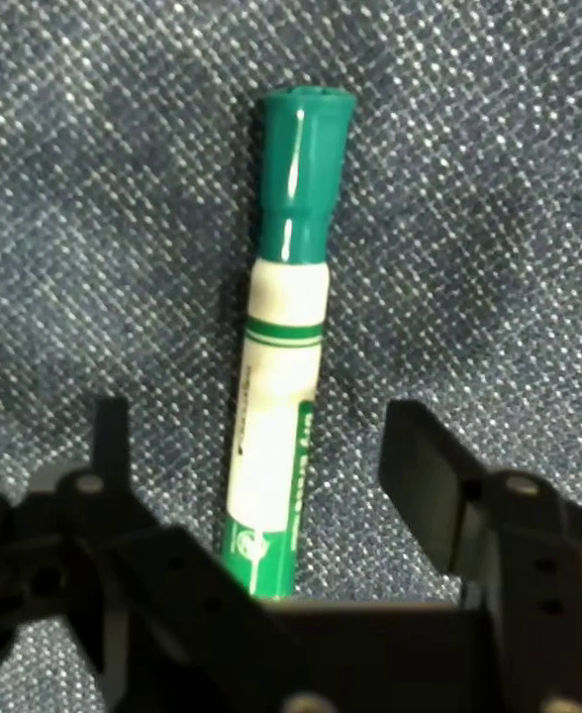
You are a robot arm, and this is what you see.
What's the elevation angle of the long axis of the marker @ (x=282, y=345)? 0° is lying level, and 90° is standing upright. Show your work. Ends: upper (x=306, y=86); lower (x=258, y=597)
Axis, lower to upper (right, down, forward): [0.09, -0.93, -0.35]
Up: [0.25, 0.38, -0.89]
Result: 2 degrees
